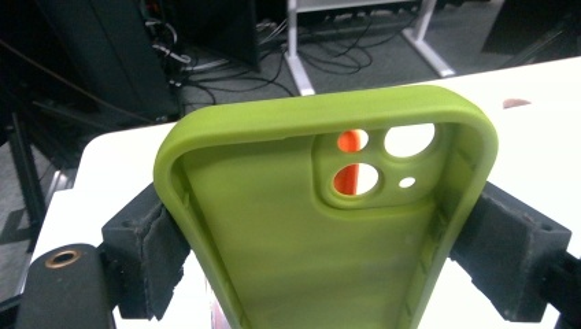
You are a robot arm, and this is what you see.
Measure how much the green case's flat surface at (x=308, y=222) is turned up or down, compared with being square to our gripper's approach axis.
Down by 15 deg
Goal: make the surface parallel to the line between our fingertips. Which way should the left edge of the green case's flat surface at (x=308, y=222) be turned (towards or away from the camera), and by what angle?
Turn it away from the camera by 3 deg
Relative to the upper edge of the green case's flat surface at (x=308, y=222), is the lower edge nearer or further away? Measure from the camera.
Further away
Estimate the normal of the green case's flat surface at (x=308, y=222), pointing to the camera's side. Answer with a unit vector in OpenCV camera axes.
x=0.05, y=0.54, z=-0.84
